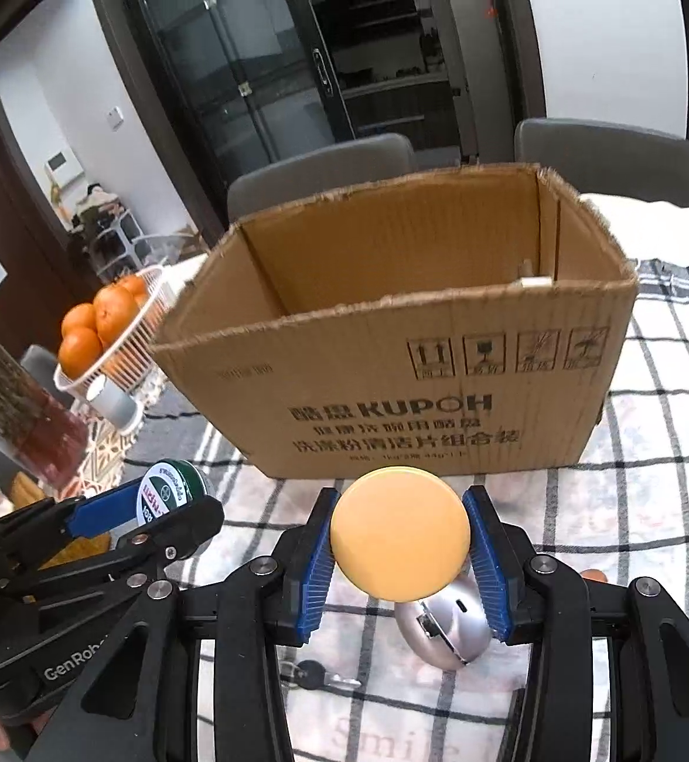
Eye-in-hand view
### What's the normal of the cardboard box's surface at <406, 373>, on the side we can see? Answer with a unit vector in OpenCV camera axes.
(-0.15, 0.79, -0.60)

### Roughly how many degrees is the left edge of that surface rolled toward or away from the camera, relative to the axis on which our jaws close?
3° away

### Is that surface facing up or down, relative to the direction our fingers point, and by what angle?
41° down

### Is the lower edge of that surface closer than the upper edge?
No

